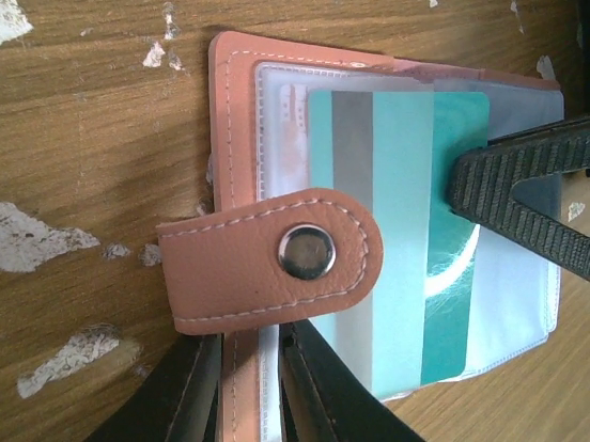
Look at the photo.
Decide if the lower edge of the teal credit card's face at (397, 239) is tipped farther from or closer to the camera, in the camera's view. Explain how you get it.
Normal (right, down, forward): x=0.52, y=0.15, z=-0.84
Result: farther
